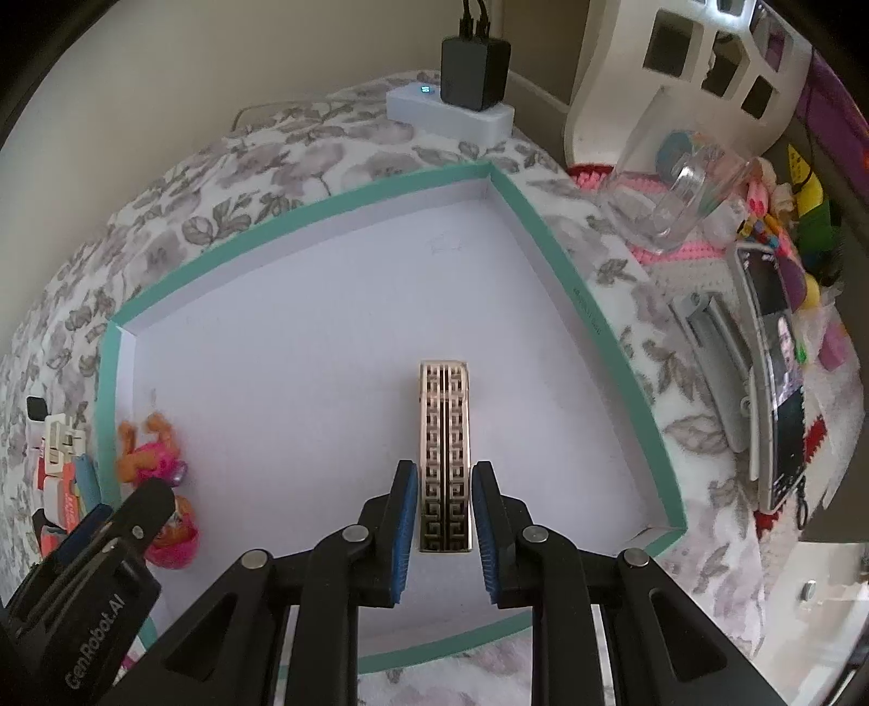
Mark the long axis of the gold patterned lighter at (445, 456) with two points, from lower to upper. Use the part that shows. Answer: (445, 552) and (445, 360)
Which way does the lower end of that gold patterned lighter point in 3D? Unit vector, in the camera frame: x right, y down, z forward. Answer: x=-0.01, y=0.89, z=-0.45
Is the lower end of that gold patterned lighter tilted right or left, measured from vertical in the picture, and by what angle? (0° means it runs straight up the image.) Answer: 0°
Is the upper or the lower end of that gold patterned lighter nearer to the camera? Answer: Lower
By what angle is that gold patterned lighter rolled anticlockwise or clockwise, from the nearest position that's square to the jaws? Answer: 0°
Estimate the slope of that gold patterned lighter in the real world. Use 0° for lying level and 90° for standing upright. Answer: 3°
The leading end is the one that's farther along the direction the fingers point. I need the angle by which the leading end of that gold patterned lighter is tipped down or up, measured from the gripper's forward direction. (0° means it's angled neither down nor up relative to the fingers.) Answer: 53° up
